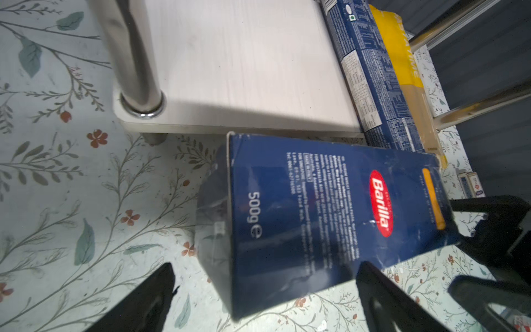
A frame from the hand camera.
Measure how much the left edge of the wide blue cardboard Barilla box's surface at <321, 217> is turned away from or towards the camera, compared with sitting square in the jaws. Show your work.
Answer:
Normal (right, down, forward): x=0.41, y=-0.24, z=-0.88
Line between the fingertips: x=1.00, y=0.00, z=0.00
Result: towards the camera by 24 deg
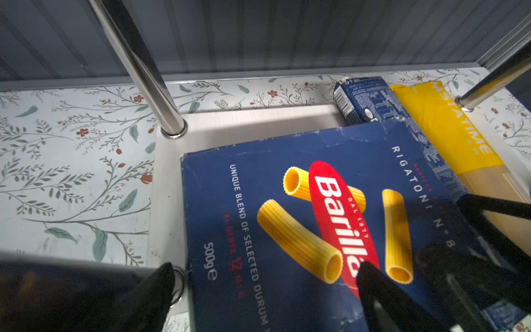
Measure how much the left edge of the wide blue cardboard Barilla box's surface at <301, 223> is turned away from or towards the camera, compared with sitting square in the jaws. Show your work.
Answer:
Normal (right, down, forward): x=0.10, y=-0.46, z=-0.88
Line between the fingertips: x=1.00, y=0.00, z=0.00
Result: towards the camera by 6 deg
